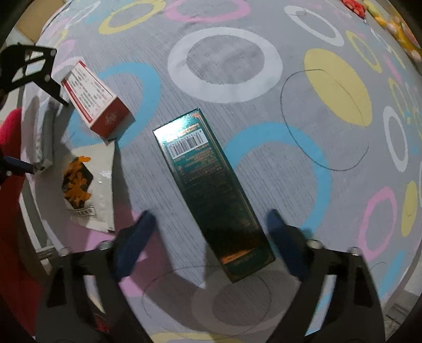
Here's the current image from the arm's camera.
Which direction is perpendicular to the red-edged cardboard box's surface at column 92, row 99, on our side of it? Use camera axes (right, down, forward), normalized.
x=0.03, y=-0.09, z=-1.00
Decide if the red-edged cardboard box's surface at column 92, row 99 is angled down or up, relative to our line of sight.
Up
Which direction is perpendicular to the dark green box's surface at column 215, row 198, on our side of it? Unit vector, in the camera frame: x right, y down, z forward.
x=-0.02, y=-0.07, z=-1.00
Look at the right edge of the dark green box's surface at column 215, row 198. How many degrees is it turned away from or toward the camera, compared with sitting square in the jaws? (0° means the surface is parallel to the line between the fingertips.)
1 degree toward the camera
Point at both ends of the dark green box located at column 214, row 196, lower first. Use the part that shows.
column 253, row 272 and column 176, row 118
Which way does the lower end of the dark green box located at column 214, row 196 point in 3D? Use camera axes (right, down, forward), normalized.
x=0.45, y=0.89, z=-0.07
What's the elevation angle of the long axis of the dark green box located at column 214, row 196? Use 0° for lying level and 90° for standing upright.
0 degrees
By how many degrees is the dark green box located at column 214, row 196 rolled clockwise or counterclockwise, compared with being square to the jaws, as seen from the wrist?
28 degrees counterclockwise
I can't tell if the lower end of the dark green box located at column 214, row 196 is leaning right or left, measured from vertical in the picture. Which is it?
Right
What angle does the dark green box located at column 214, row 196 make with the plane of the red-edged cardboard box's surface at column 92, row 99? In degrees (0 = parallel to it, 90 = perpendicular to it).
0 degrees
